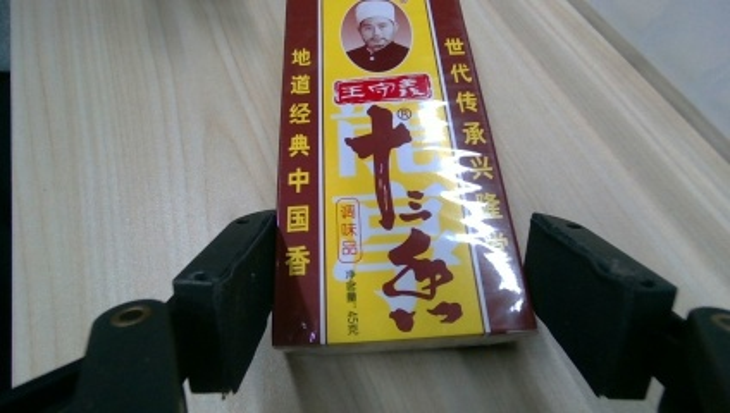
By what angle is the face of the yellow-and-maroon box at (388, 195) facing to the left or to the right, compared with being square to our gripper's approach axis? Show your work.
Normal (right, down, forward): [-0.04, -0.37, -0.93]
Fingers: [-0.01, -0.31, 0.95]
Result: 4° left
